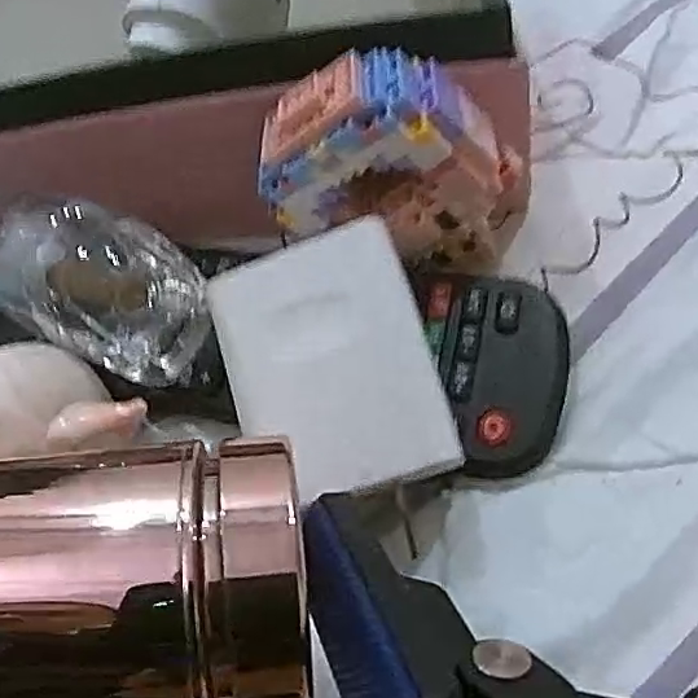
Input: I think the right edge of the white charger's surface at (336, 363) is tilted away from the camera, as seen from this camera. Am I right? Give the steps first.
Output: Normal (right, down, forward): (-0.14, -0.22, -0.97)
Result: no
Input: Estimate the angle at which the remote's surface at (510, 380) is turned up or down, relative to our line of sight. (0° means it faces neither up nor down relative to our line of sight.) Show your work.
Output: Normal (right, down, forward): (-0.09, -0.46, -0.88)
Result: 25 deg up
